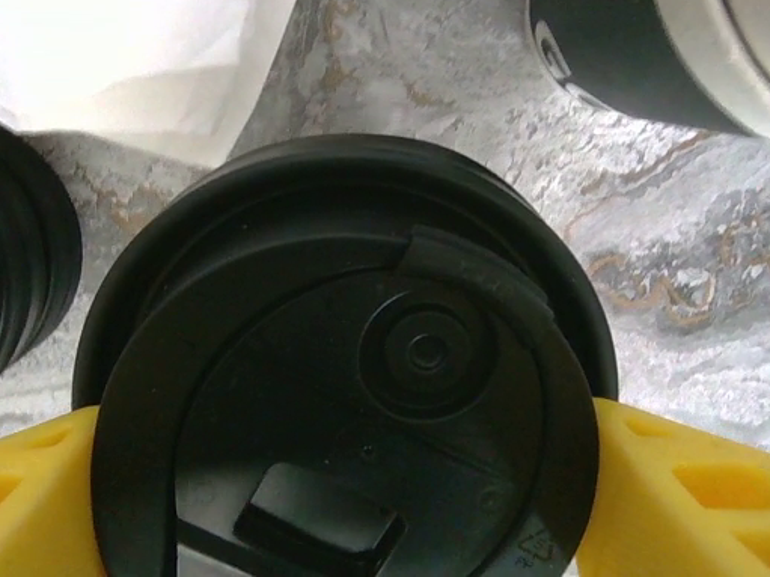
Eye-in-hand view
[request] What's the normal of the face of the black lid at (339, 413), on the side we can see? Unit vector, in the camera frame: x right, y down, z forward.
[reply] [0.10, 0.30, -0.95]
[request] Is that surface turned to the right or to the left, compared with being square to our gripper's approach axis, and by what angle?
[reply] to the right by 1 degree
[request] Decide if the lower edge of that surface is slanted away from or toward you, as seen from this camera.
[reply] away from me
